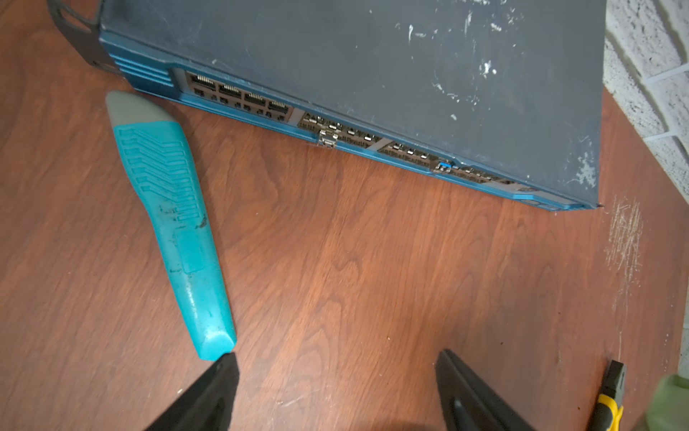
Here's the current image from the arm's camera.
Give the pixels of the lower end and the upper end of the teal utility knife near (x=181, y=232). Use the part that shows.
(x=221, y=357) and (x=137, y=91)
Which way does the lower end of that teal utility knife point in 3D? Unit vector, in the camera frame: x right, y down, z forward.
[0.24, 0.97, 0.11]
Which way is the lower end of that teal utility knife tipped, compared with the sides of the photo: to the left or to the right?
to the right
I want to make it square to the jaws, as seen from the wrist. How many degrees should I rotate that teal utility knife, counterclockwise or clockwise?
turn it clockwise by 14 degrees
